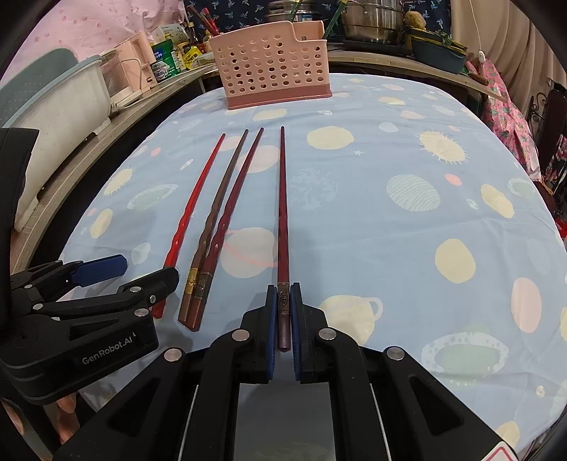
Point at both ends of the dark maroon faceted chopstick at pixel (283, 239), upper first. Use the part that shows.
(282, 126) and (284, 352)

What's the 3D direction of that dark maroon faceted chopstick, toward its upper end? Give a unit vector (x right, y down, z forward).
x=-0.01, y=-0.78, z=0.63

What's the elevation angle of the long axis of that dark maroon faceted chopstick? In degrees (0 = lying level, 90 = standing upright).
1 degree

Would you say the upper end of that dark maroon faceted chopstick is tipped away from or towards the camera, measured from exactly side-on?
Away

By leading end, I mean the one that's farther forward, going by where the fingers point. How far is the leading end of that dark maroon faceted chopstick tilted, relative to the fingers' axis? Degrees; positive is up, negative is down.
38

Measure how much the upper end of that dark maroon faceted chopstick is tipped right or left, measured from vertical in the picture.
Left by 1 degree

